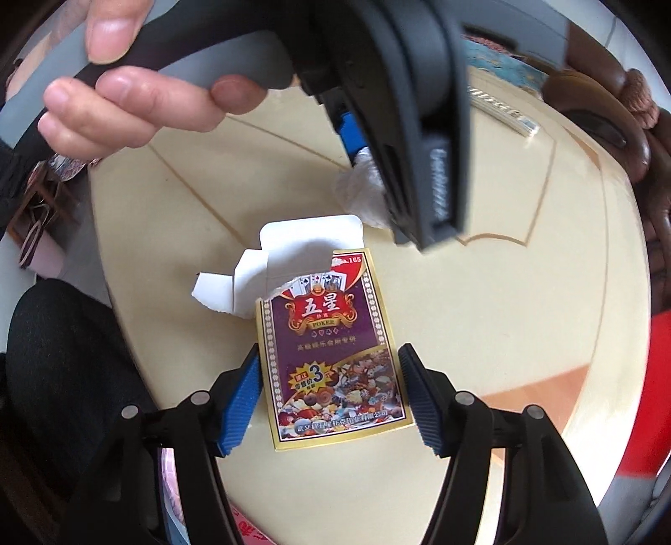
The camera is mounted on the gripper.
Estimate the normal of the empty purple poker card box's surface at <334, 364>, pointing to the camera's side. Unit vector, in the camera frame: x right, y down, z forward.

x=0.02, y=-0.45, z=-0.89

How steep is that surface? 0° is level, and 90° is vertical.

4 degrees

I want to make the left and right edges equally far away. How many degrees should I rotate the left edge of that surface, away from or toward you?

turn it 1 degree away from me

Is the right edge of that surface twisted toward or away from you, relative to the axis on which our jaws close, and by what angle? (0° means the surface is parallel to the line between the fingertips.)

0 degrees

